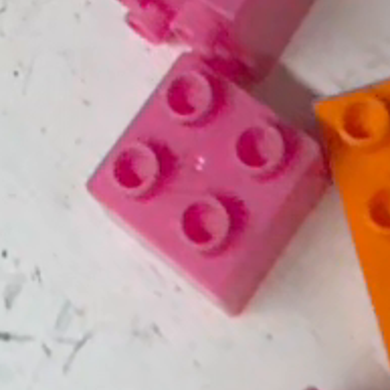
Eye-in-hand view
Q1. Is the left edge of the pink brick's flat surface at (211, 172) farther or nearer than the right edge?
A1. farther

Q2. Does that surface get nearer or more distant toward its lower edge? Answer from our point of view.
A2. nearer

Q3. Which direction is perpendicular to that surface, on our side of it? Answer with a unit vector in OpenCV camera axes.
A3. (-0.21, -0.26, -0.94)

